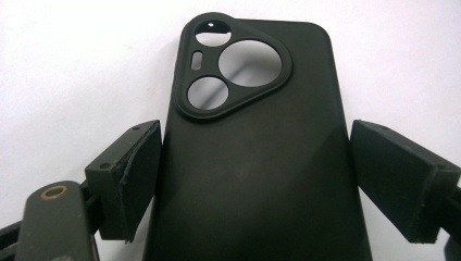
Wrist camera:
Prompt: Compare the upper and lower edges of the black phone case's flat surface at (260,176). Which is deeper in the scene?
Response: Upper

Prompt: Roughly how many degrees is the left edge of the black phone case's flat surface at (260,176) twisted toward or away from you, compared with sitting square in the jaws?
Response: Away by 1°

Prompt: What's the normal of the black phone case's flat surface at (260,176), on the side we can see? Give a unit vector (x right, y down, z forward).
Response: (-0.02, -0.36, -0.93)

